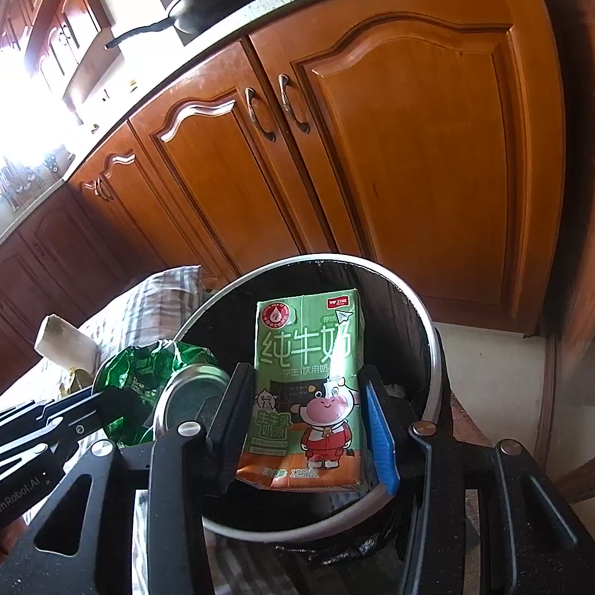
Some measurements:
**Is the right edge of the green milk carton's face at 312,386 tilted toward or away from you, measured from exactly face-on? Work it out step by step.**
Normal (right, down, forward): x=-0.28, y=-0.58, z=-0.76
Result: Toward.

